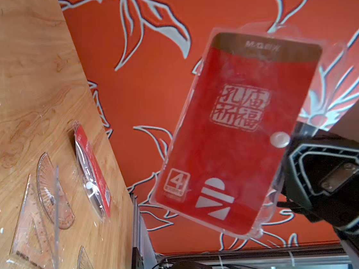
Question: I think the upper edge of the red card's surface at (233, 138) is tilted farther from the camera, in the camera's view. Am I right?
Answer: yes

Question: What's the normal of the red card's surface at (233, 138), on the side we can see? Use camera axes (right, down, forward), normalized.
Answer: (0.01, -0.21, -0.98)

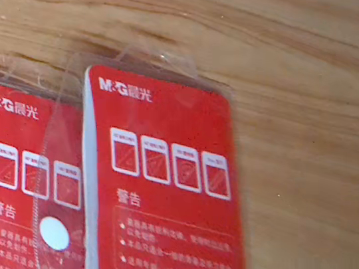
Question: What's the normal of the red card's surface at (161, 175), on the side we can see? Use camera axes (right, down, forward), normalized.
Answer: (0.70, 0.01, -0.72)

